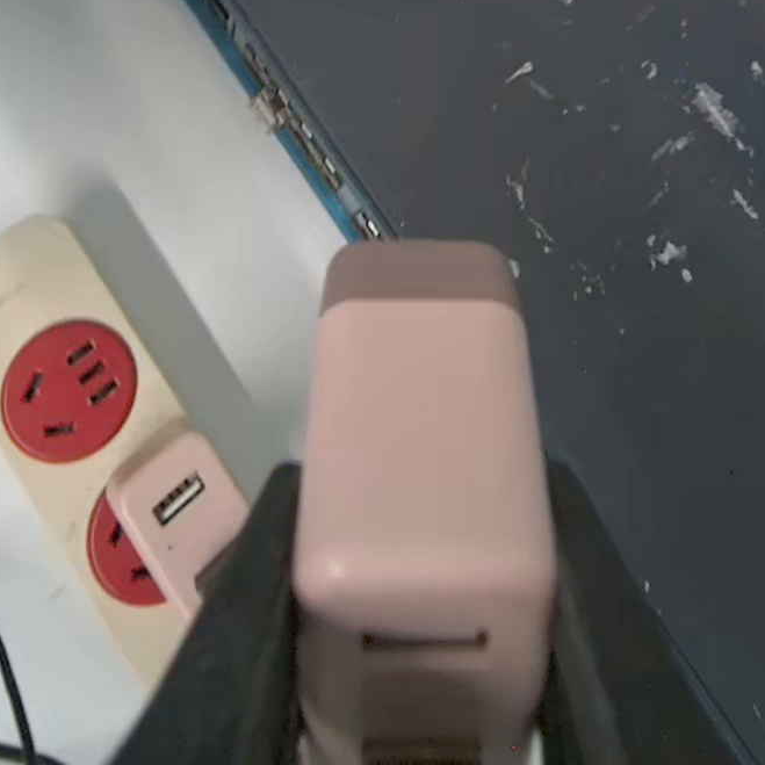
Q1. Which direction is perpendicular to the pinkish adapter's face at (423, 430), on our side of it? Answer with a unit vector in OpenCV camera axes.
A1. [-0.02, -0.67, -0.74]

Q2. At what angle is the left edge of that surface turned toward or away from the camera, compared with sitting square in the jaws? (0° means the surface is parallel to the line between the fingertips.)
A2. 0°

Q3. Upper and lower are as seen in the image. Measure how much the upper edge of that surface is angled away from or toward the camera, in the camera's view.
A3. 39° away

